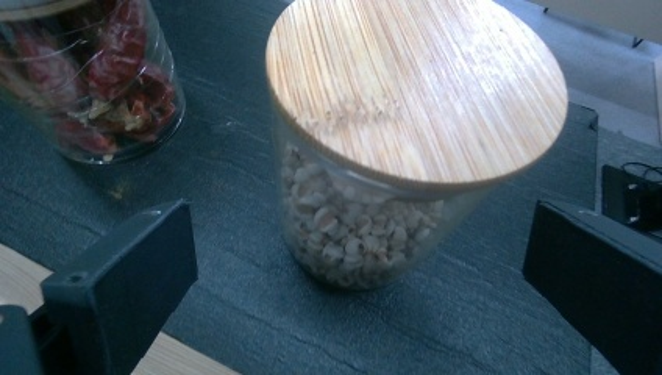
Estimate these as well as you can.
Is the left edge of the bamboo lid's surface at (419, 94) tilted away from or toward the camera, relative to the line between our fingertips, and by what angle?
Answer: 4 degrees toward the camera.
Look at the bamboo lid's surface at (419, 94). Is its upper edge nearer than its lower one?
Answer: No.
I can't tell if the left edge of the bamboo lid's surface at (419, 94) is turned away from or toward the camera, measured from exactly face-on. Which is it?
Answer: Toward the camera.
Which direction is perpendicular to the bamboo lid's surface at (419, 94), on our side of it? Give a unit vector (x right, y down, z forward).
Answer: x=0.09, y=-0.51, z=-0.86
